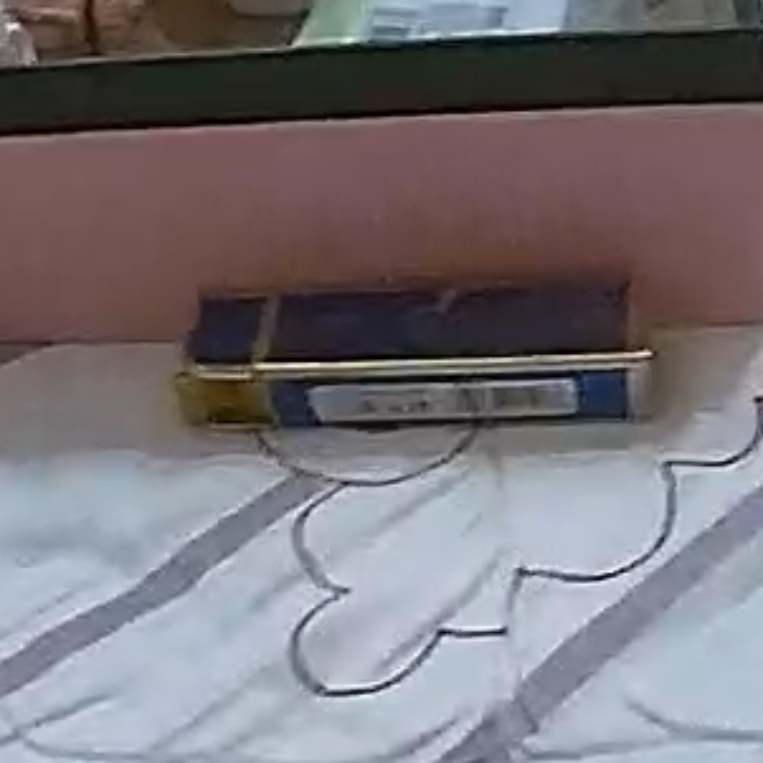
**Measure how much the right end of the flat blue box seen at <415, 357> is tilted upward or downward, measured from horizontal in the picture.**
upward by 2°

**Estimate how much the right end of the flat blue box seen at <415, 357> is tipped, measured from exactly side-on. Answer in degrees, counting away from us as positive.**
-8

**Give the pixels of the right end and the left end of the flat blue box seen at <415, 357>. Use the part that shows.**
<652, 346> and <178, 366>

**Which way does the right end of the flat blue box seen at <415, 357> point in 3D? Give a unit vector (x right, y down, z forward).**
[0.99, -0.04, -0.16]

